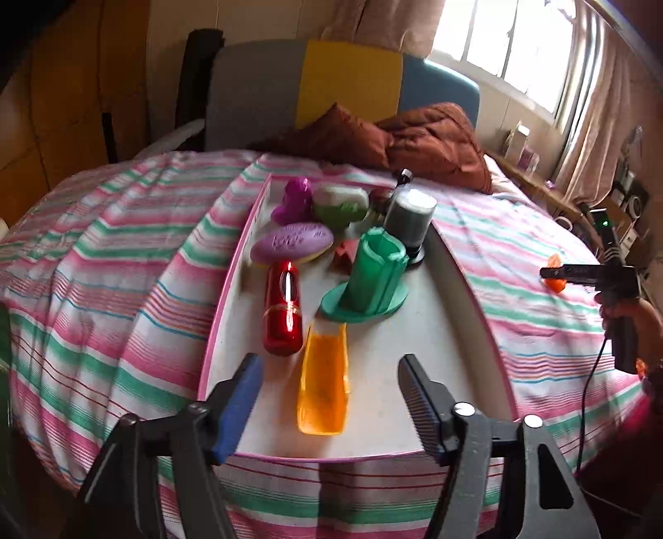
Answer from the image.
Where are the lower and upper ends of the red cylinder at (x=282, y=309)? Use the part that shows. (x=282, y=356) and (x=282, y=261)
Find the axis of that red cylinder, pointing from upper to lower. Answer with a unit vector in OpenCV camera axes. [0.12, 0.70, -0.71]
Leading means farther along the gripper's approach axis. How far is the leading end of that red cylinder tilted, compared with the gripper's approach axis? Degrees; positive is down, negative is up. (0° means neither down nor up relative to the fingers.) -34
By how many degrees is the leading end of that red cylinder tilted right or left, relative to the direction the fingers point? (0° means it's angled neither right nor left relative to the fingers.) left by 8°
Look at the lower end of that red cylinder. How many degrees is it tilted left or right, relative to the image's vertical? 0°
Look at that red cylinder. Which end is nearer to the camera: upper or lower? the lower end
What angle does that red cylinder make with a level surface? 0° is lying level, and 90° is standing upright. 1°
